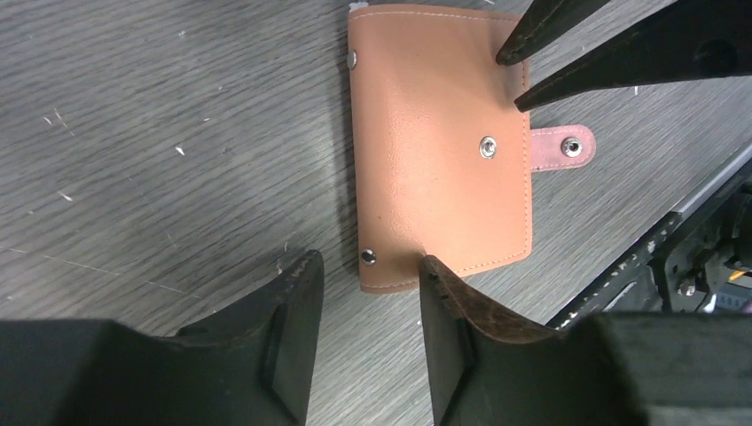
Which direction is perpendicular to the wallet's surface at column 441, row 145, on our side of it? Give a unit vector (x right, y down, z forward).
(0.38, 0.15, -0.91)
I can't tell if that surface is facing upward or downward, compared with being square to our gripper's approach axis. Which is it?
Up.
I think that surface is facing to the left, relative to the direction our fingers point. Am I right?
No.
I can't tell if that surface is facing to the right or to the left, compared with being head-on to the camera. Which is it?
Right.
